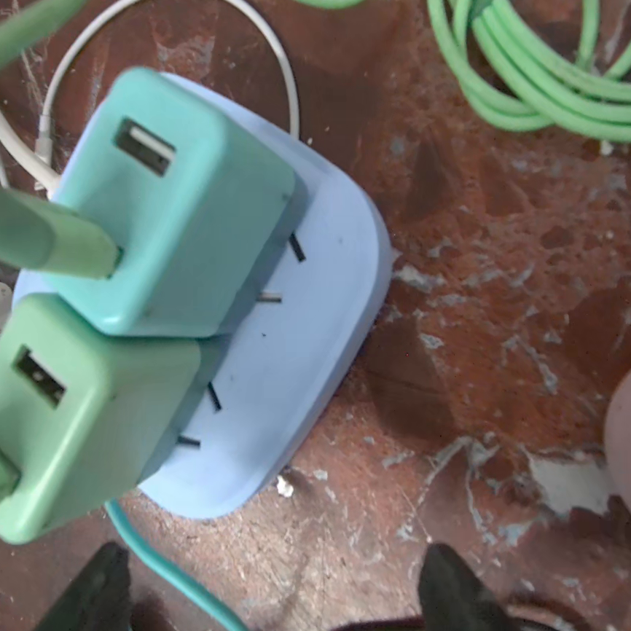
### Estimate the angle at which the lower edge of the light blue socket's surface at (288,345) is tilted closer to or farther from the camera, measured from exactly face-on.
farther by 4°

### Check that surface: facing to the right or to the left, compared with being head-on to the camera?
left

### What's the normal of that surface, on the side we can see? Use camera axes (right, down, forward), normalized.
(-0.28, 0.01, -0.96)

